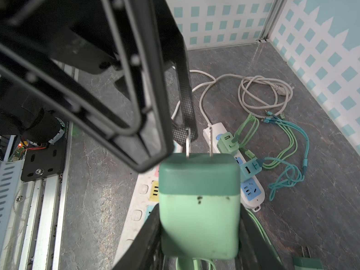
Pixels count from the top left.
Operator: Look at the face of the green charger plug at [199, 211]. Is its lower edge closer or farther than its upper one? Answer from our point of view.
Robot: farther
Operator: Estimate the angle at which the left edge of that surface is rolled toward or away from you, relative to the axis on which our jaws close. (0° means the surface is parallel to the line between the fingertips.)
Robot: away by 4 degrees
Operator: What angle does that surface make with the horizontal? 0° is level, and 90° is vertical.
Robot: 33 degrees
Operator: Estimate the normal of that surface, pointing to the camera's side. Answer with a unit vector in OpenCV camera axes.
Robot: x=-0.18, y=0.08, z=-0.98
